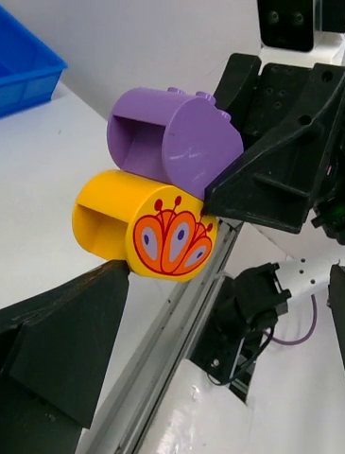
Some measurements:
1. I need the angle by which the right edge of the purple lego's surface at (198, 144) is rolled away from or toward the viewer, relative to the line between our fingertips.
Away from the viewer by 58 deg.
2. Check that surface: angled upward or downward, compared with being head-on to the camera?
Downward.
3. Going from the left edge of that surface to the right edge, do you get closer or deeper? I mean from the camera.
Deeper.
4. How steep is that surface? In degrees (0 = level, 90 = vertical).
54 deg.
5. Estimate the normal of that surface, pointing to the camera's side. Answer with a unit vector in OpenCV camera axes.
x=0.74, y=0.30, z=-0.60
